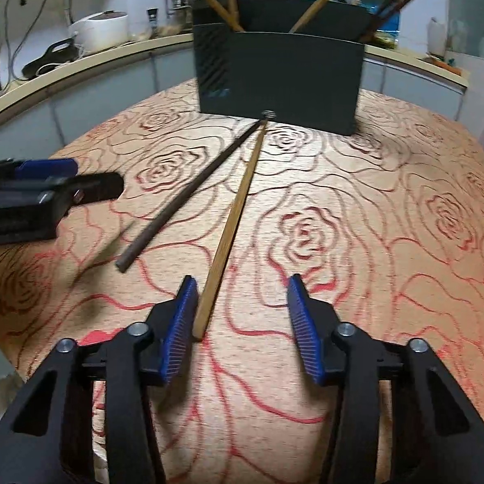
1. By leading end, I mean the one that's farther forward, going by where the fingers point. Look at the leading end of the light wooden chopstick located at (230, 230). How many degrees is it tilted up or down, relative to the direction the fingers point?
29° up
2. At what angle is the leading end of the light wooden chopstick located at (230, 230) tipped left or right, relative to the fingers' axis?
13° right
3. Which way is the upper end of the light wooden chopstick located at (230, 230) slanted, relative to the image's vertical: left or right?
right
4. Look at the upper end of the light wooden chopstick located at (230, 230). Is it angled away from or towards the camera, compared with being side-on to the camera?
away from the camera
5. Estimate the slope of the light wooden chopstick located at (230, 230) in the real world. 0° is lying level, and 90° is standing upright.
0°
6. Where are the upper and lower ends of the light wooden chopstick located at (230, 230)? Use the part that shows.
(266, 121) and (195, 338)
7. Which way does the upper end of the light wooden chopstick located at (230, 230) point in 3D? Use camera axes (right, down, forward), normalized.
x=0.20, y=-0.74, z=0.65
